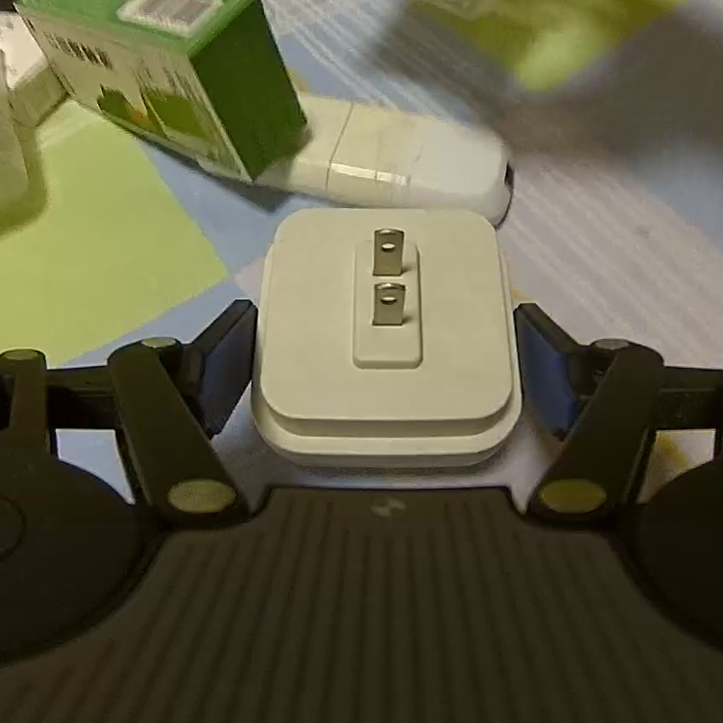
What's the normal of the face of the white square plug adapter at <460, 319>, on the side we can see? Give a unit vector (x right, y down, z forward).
(-0.05, -0.33, -0.94)
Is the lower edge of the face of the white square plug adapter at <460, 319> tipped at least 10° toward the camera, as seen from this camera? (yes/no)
Yes
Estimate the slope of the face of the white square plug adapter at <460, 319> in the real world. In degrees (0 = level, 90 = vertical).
4°
